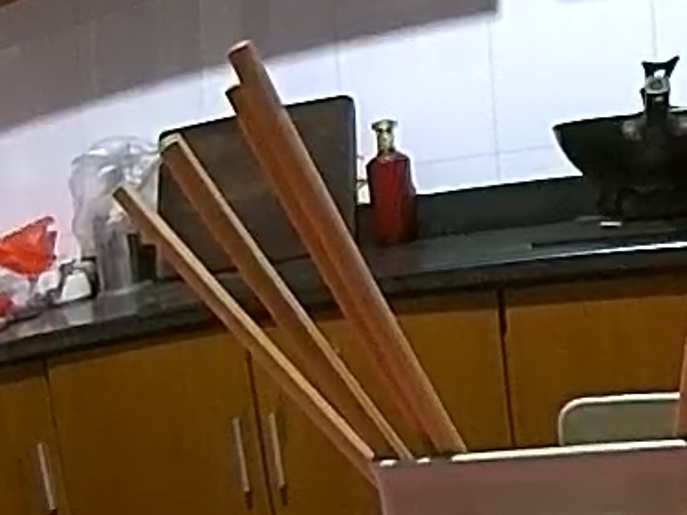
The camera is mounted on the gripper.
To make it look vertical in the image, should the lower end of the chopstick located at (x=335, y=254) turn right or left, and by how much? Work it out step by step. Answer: Ends: lower (x=451, y=458); upper (x=228, y=50)
Result: Turn it left by 29 deg.
